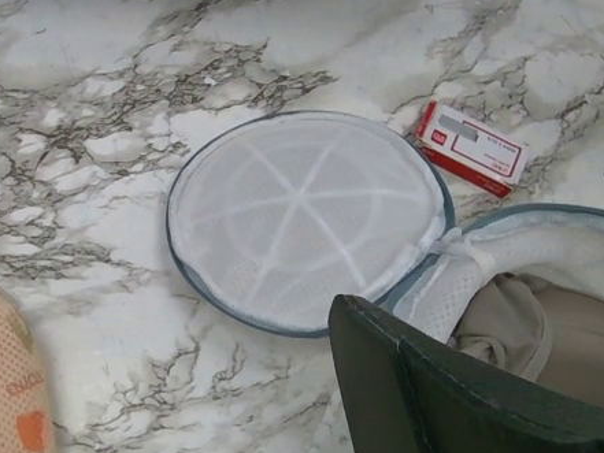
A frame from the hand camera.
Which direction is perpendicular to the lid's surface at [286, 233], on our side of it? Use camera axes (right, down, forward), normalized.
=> x=-0.09, y=-0.48, z=-0.87
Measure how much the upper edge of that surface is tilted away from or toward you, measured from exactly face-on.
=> away from me by 28 degrees
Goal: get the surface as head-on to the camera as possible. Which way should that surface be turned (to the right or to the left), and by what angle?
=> turn it to the right by 7 degrees
